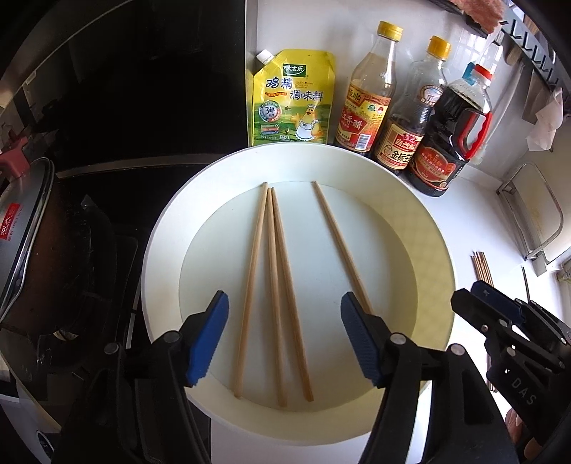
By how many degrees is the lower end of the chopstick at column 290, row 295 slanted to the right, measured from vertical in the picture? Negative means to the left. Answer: 10
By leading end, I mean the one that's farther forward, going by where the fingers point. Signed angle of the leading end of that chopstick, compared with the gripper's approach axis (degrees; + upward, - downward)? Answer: 48
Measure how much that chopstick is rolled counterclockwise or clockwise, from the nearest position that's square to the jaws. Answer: 12 degrees counterclockwise
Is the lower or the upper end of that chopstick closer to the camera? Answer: The lower end
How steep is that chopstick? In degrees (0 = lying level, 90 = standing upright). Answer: 2 degrees
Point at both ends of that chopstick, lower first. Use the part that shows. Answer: column 309, row 401 and column 272, row 187
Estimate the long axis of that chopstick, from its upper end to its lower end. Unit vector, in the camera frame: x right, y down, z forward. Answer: x=0.16, y=0.87, z=-0.47
